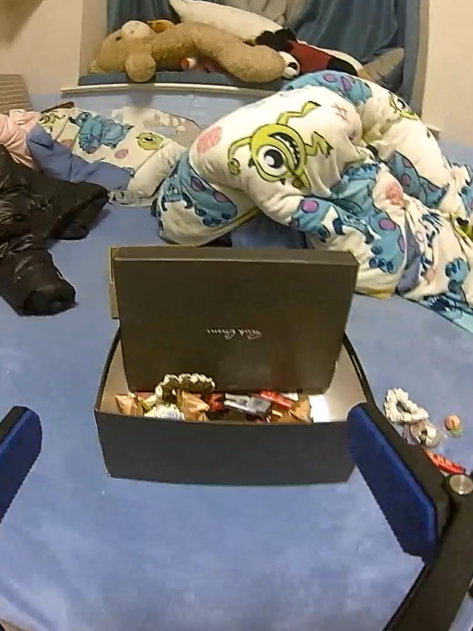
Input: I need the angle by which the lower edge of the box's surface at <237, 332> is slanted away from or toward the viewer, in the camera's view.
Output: 34 deg away from the viewer
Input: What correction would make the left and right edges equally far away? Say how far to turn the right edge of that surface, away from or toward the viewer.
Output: Turn it 5 deg toward the viewer
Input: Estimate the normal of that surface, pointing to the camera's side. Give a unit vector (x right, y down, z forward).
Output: [0.08, 0.52, -0.85]
